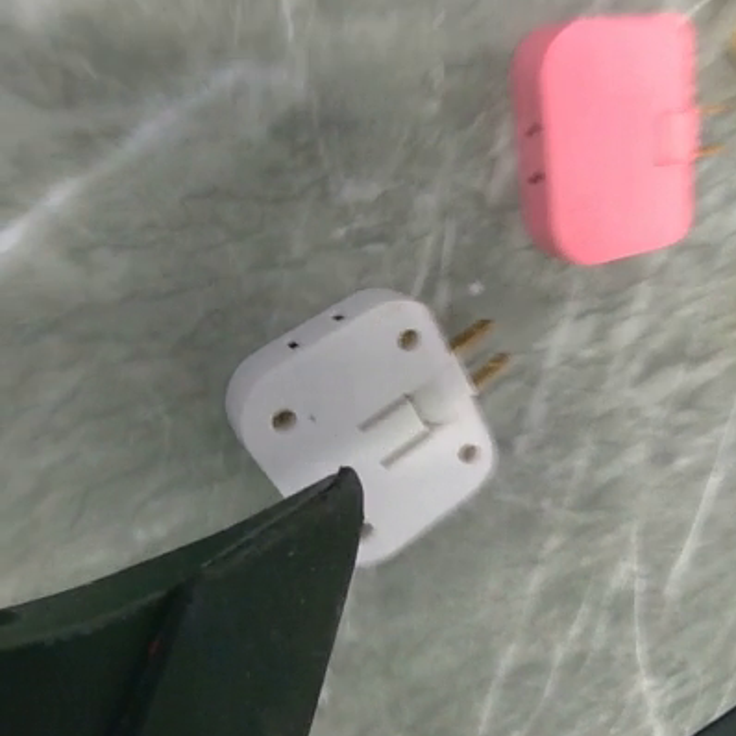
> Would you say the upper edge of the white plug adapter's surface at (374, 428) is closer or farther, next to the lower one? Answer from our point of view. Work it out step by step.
Normal (right, down, forward): [0.37, 0.25, -0.90]
Result: Closer
